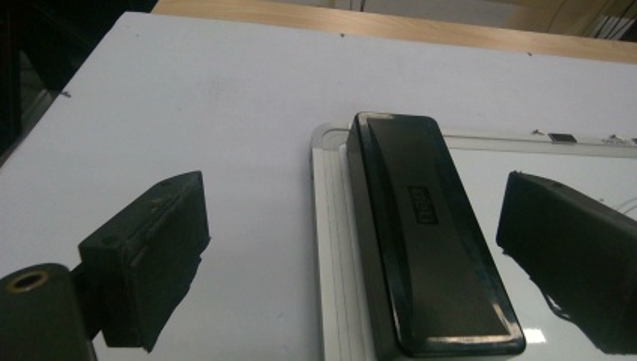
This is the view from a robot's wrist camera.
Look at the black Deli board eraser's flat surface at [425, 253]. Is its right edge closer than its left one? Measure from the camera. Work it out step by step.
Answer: Normal (right, down, forward): x=0.10, y=-0.62, z=-0.78
Result: No
